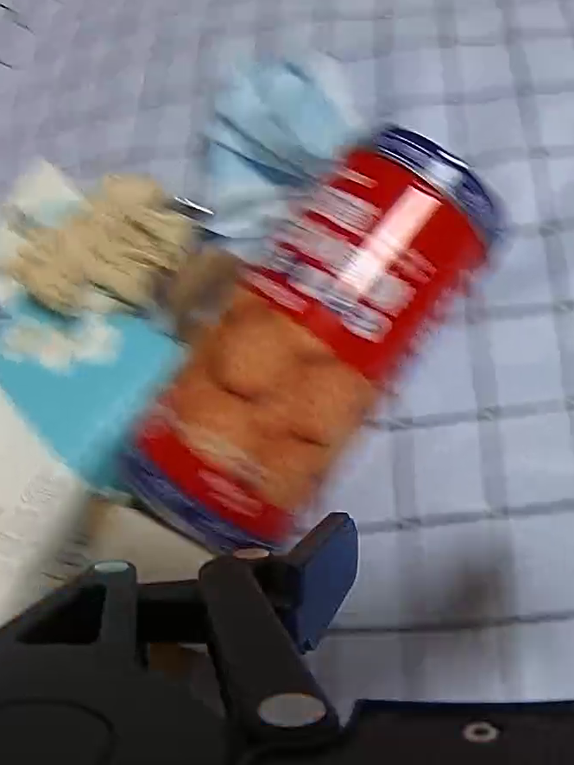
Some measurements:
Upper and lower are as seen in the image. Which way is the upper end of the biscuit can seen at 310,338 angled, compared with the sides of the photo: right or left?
Right.
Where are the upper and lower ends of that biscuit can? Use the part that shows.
442,146 and 191,538
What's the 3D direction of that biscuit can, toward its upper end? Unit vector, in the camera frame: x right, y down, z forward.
[0.53, -0.84, 0.01]
